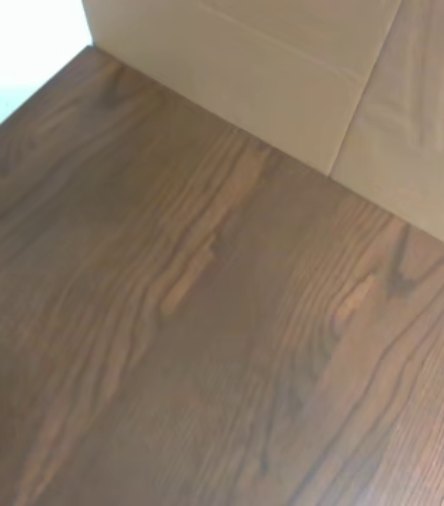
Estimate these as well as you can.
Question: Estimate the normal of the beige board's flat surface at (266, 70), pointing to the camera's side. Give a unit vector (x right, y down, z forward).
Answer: [-0.57, 0.75, -0.32]

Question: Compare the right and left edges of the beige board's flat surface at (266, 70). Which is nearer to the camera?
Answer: Right.

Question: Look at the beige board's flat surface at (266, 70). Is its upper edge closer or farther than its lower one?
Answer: Closer.

